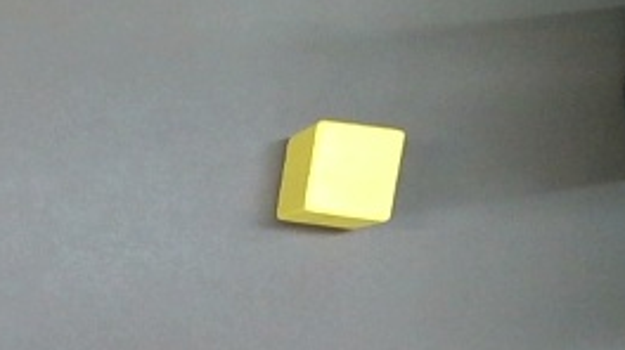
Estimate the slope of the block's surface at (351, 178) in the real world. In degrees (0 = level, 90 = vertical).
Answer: 1 deg
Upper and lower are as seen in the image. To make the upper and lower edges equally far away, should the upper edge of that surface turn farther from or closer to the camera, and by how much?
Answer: turn it 7 deg closer to the camera
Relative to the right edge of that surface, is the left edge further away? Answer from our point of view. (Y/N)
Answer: N
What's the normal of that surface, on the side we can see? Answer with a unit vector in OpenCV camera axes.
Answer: [0.35, -0.12, -0.93]
